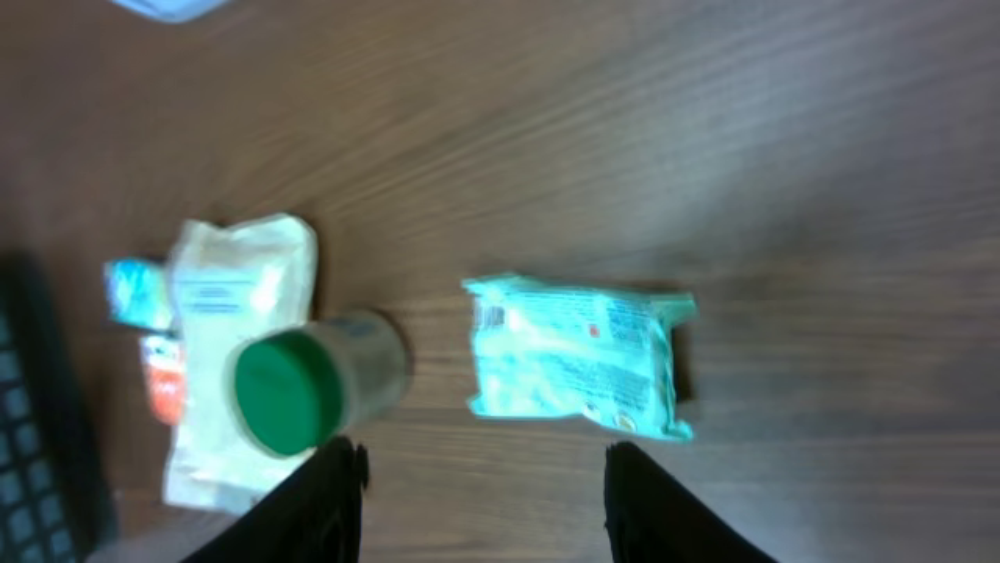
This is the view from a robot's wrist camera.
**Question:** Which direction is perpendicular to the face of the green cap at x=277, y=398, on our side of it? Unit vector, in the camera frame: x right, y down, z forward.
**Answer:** [-0.43, 0.15, -0.89]

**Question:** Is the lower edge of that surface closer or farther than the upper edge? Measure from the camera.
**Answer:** farther

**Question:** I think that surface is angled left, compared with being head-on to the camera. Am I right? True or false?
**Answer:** true

